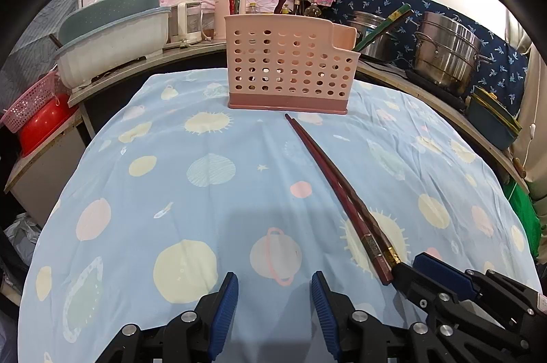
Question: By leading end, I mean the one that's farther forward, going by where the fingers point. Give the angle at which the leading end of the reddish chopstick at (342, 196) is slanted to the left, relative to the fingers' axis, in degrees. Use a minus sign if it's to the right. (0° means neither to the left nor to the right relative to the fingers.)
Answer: 18

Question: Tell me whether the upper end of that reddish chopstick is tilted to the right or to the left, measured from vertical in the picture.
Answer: left

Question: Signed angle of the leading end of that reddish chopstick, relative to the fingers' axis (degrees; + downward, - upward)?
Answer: -38

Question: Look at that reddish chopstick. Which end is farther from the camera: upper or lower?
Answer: upper

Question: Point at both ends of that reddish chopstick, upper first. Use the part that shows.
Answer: (285, 114) and (389, 284)

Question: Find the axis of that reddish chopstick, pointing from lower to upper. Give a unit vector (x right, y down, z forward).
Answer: x=-0.25, y=-0.66, z=0.71

